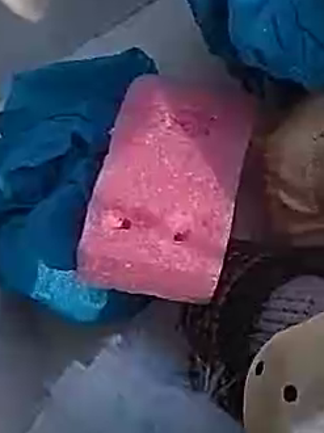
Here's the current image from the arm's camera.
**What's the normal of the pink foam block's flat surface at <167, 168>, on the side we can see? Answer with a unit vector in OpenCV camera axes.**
x=0.00, y=-0.54, z=-0.84

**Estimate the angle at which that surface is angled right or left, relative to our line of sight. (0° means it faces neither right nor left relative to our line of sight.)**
right by 1 degree

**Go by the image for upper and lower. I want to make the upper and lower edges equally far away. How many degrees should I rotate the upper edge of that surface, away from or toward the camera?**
turn it toward the camera by 36 degrees

